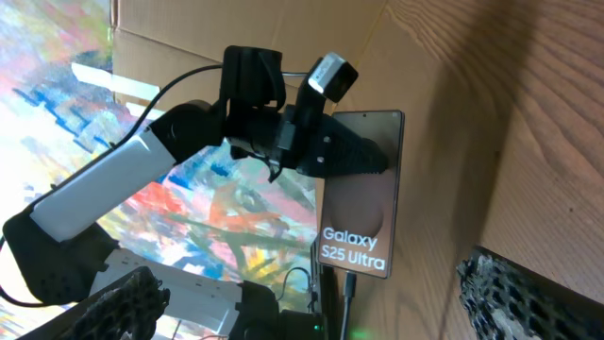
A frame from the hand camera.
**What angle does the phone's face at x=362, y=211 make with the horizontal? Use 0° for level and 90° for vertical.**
48°

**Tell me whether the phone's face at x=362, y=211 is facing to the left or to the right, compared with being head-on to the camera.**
To the left

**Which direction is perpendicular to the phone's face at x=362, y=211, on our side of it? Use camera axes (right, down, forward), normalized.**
x=-0.50, y=-0.07, z=-0.86

